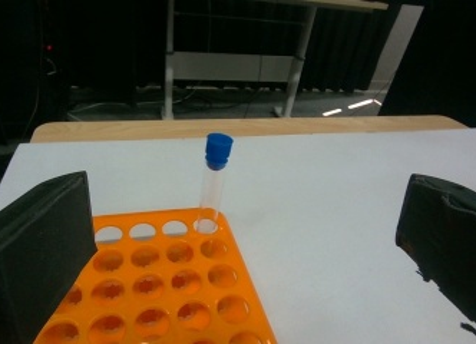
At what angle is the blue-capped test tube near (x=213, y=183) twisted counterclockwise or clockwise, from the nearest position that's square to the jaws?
7 degrees clockwise.
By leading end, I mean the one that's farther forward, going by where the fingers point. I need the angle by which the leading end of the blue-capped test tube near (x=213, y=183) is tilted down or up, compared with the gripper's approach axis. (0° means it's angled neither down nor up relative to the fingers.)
71 degrees down.
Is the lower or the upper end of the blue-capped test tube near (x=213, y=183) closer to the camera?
The upper end.
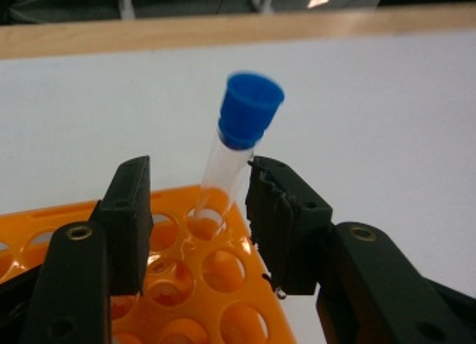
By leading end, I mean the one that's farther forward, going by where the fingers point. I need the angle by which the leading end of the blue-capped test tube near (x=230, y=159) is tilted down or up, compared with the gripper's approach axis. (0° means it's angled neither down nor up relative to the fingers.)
55 degrees down.
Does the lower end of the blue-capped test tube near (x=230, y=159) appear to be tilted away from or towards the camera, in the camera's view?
Away from the camera.
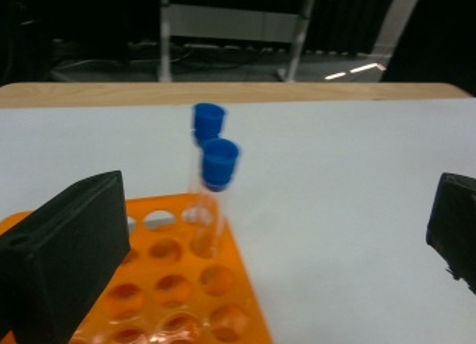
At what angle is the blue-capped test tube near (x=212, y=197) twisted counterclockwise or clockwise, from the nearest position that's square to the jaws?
12 degrees clockwise.
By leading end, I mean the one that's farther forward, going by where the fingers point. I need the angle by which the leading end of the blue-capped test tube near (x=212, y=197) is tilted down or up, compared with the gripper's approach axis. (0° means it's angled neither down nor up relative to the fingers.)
60 degrees down.
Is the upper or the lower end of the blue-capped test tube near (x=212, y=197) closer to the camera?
The upper end.
